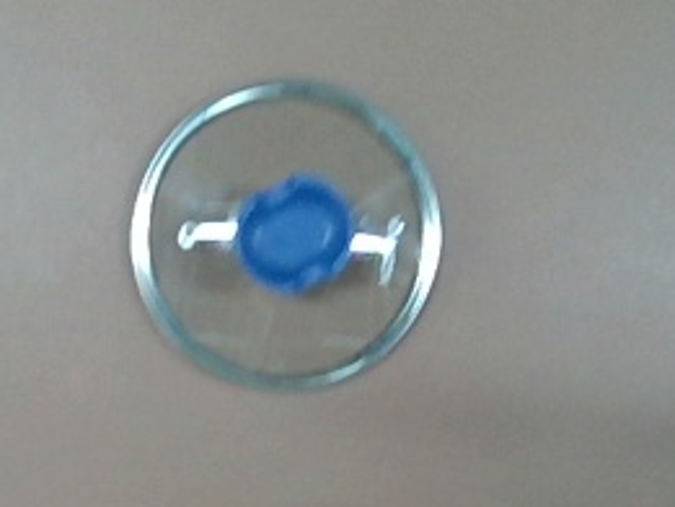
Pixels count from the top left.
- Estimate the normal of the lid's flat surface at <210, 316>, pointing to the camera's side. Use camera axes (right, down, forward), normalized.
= (0.13, -0.03, -0.99)
